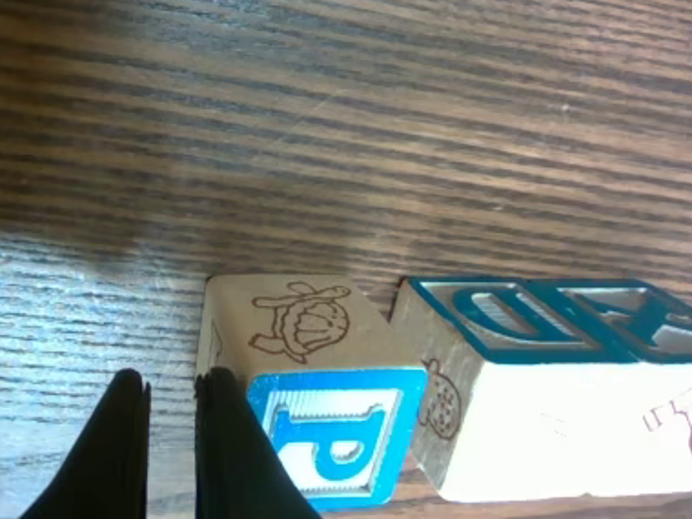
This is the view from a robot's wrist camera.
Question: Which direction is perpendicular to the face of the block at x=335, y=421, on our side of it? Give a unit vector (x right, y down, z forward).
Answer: x=0.35, y=0.44, z=-0.83

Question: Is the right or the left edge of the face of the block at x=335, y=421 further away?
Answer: right

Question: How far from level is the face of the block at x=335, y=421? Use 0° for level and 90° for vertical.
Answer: 3 deg

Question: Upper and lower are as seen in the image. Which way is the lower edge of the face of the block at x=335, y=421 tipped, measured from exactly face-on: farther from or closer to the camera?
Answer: farther

